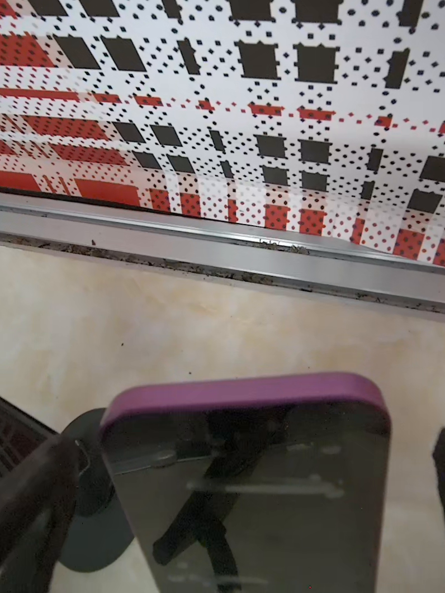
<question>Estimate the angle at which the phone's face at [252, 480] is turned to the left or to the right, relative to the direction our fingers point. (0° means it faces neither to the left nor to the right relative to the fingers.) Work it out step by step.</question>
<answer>Normal (right, down, forward): x=-0.09, y=0.54, z=-0.84
Fingers: x=0.06, y=-0.55, z=0.83
Result: 2° left.</answer>
